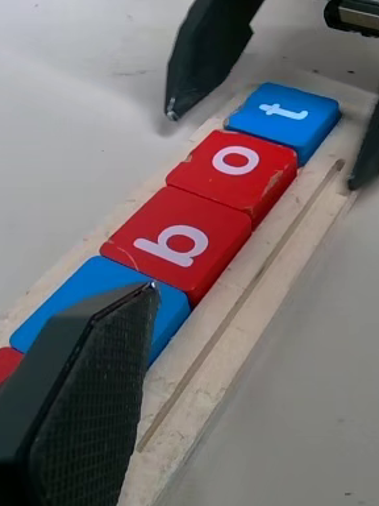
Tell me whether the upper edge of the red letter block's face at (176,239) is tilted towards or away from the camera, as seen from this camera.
Away
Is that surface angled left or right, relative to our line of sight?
Left
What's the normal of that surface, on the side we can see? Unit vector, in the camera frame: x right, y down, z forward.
x=-0.14, y=-0.69, z=-0.72
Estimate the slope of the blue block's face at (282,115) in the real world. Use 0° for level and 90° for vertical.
0°
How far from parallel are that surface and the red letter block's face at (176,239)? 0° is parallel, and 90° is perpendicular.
0°
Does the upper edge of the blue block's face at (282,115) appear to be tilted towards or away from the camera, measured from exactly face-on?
Away
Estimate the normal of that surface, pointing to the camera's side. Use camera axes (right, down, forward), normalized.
x=-0.13, y=-0.68, z=-0.72
